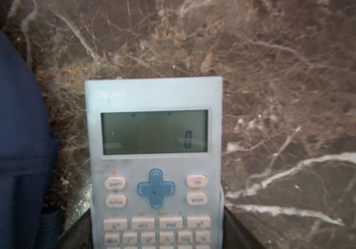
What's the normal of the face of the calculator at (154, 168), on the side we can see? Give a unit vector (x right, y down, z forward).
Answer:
[0.15, 0.04, -0.99]
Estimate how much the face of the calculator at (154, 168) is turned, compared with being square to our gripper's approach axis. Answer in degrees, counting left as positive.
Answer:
1
